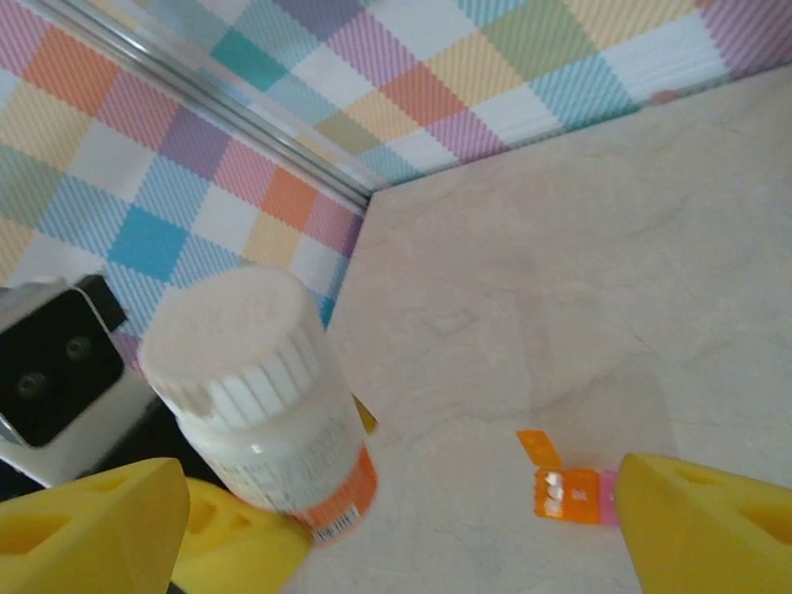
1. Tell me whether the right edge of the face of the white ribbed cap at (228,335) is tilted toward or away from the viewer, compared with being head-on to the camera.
toward the viewer
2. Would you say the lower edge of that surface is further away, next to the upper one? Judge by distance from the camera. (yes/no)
no
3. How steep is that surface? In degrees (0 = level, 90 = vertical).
39 deg
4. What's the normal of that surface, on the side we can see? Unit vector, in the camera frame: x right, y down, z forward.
[-0.17, -0.74, -0.65]
